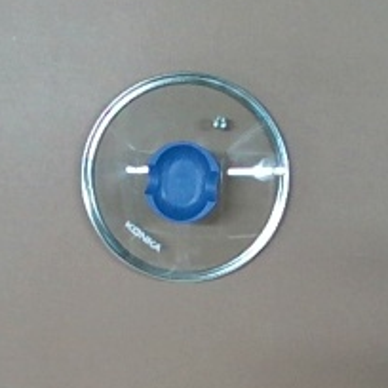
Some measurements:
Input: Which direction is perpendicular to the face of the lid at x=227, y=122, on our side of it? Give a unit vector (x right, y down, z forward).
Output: [-0.02, 0.03, -1.00]
